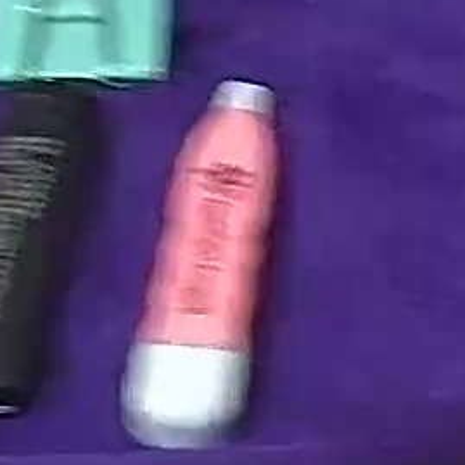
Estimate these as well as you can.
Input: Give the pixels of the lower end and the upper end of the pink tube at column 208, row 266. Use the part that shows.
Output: column 177, row 450 and column 245, row 83
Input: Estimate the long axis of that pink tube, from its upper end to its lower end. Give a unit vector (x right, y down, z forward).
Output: (-0.12, 0.70, -0.71)
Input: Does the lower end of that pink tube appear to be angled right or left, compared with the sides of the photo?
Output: Left.
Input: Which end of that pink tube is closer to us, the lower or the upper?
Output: Lower.
